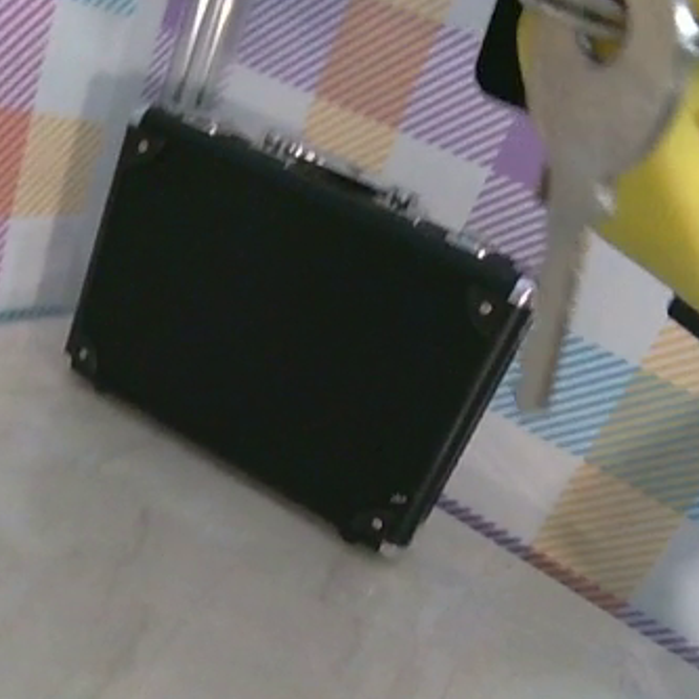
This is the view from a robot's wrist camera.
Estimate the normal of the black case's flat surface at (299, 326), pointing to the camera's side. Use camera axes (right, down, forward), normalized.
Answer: [-0.34, 0.18, -0.92]
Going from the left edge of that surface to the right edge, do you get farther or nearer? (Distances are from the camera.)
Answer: Nearer.
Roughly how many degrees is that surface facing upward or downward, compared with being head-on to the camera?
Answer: Down by 10°.
